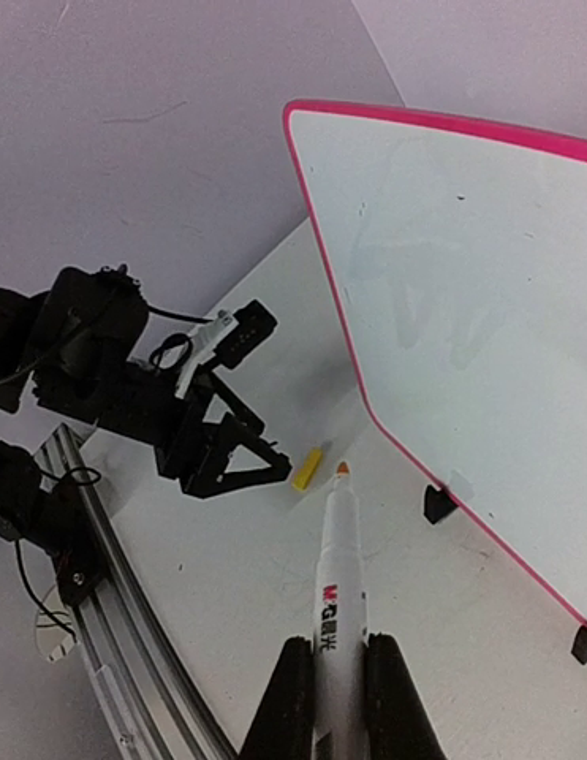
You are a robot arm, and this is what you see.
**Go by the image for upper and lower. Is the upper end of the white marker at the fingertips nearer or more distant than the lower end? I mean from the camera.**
More distant.

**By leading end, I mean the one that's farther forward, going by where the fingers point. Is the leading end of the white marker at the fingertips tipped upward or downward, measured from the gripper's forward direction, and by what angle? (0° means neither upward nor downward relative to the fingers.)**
Down by 1°.

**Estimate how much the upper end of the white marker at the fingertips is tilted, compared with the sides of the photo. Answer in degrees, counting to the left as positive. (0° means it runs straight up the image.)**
-2

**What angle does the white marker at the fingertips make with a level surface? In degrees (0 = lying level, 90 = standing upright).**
21°.

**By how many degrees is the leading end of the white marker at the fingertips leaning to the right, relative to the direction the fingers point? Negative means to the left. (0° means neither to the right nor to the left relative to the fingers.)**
1

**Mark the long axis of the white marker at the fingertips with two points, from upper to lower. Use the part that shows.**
(345,463) and (337,759)

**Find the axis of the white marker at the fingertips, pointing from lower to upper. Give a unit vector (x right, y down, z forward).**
x=0.10, y=-0.43, z=0.90

